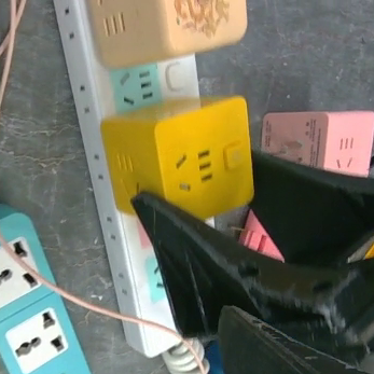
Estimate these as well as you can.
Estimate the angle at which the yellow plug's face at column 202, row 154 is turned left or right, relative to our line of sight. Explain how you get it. Normal (right, down, forward): [0.58, 0.13, -0.80]
Result: right by 37°
